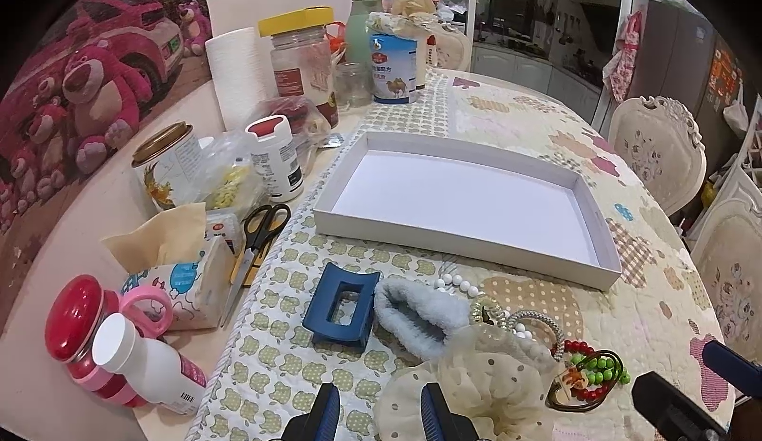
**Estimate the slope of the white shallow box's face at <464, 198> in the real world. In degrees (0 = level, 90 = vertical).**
0 degrees

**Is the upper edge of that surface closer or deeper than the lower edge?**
deeper

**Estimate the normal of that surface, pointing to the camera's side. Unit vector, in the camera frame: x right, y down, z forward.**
[-0.03, -0.75, -0.66]

